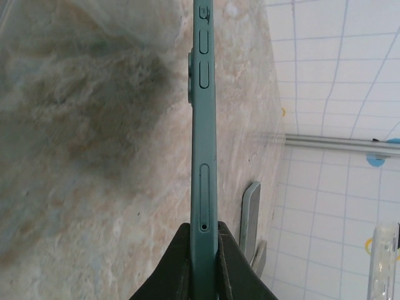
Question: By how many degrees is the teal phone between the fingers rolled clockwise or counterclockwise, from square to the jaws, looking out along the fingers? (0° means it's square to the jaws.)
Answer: 0 degrees

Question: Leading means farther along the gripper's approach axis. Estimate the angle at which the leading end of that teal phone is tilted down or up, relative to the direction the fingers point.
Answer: 46 degrees up

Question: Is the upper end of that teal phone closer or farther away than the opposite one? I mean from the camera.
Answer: farther away

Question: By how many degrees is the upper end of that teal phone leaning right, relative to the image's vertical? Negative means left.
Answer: -1

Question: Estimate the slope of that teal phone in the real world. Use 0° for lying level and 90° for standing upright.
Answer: 13 degrees

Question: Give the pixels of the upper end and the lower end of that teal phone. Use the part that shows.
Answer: [201, 0] and [204, 299]

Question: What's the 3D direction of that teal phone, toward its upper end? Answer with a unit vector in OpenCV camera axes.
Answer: [0.00, -0.96, 0.29]

